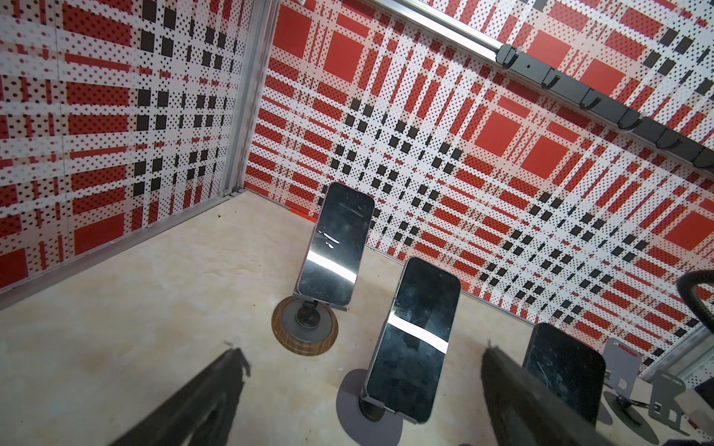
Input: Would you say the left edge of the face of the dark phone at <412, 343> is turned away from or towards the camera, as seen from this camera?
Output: Towards.
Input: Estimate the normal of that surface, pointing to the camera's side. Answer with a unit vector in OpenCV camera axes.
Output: (0.14, -0.33, -0.93)
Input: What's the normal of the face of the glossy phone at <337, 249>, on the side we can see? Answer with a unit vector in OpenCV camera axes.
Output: (0.32, -0.17, -0.93)
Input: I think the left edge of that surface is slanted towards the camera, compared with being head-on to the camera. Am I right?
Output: Yep.
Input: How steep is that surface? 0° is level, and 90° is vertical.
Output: 50°.
